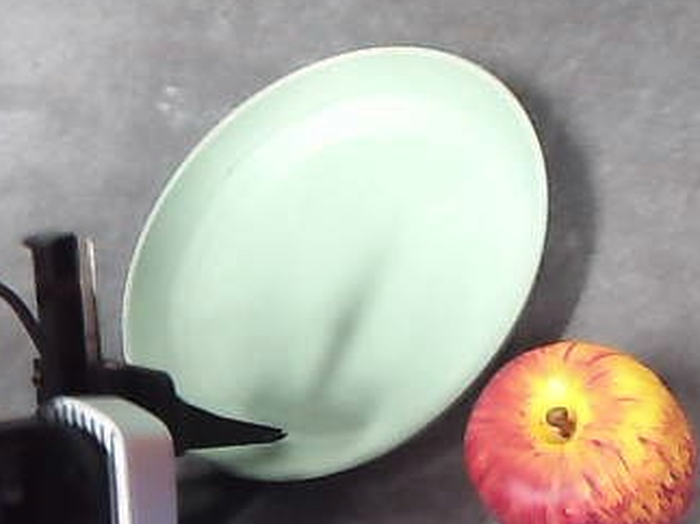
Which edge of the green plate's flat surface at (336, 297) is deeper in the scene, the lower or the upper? the upper edge
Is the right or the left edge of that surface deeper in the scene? the left edge
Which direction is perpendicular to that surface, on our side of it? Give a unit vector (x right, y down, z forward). (-0.49, -0.48, -0.73)
